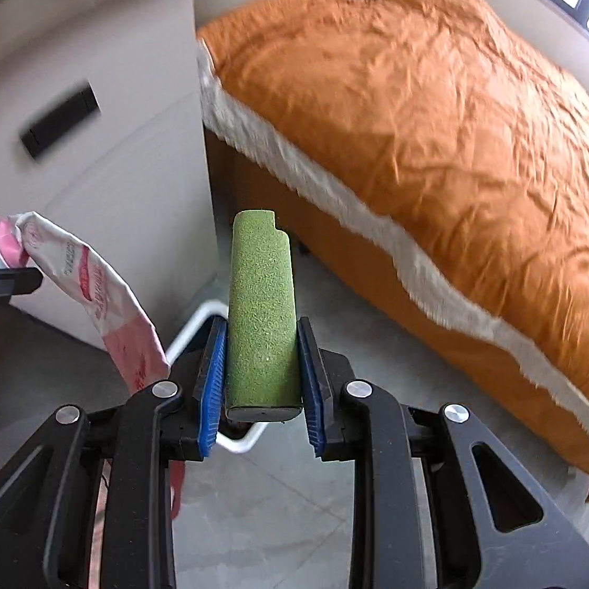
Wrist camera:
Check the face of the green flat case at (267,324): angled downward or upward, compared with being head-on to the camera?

Upward.

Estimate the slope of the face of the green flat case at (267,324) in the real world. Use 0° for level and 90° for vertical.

15°.

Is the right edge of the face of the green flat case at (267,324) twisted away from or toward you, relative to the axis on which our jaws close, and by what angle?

4° away from me.

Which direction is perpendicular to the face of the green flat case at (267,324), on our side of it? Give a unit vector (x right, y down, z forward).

x=0.16, y=-0.53, z=-0.84

